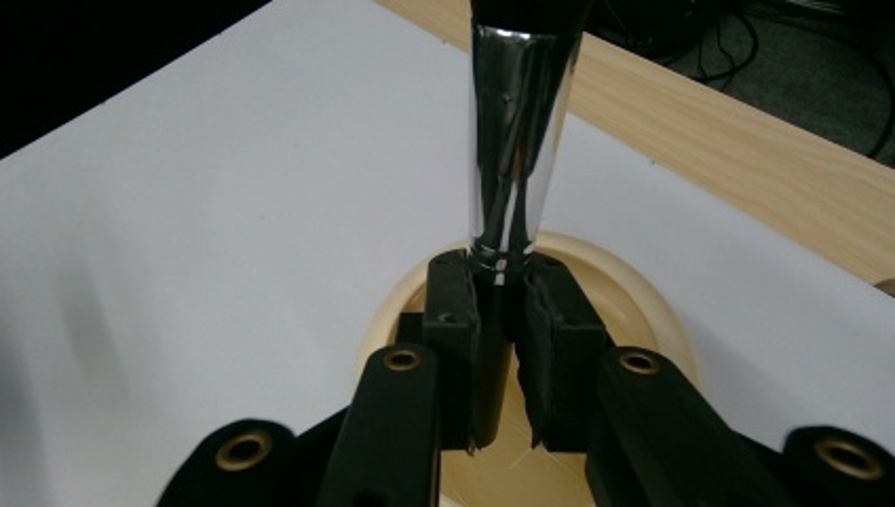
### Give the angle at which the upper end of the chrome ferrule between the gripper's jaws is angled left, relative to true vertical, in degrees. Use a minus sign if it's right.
-11

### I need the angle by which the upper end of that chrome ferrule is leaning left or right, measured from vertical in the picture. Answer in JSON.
{"direction": "right", "degrees": 7}

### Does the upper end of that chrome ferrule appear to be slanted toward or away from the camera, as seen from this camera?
toward

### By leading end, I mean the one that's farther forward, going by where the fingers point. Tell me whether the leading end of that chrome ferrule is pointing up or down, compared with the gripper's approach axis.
down

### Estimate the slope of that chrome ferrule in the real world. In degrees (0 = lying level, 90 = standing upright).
68°

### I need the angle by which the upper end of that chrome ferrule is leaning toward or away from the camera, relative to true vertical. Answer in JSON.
{"direction": "away", "degrees": 19}

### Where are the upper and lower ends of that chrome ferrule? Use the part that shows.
(529,27) and (497,283)

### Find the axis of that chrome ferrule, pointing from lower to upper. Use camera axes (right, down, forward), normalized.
(0.02, -0.76, -0.65)

